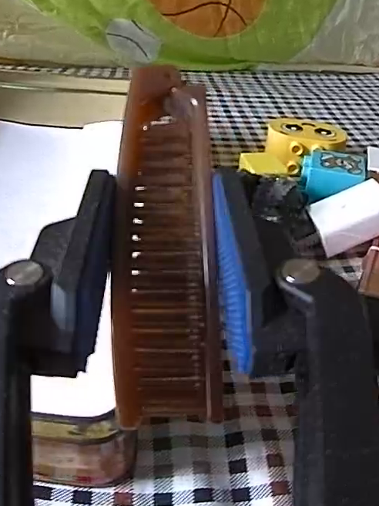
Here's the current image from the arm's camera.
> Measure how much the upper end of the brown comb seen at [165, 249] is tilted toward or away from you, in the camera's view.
away from me by 17 degrees
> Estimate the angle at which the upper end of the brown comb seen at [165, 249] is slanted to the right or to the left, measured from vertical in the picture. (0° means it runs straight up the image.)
to the left by 1 degree
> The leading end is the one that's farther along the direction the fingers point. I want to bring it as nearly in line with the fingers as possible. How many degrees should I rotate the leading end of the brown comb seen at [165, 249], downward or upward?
turn it downward by 37 degrees
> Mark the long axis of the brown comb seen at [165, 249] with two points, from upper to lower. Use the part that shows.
[161, 66] and [169, 429]
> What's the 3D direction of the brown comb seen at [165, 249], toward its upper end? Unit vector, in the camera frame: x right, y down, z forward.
x=-0.04, y=-0.97, z=0.24
